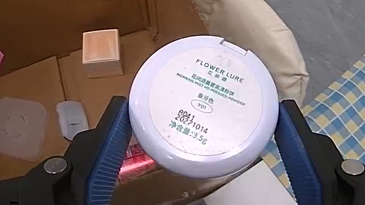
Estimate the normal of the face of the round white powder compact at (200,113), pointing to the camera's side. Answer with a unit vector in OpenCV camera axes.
(-0.05, -0.31, -0.95)
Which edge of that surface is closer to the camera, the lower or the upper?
Lower
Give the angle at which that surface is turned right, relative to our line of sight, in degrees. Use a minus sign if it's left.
0
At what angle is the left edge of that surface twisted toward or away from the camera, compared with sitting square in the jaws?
1 deg away
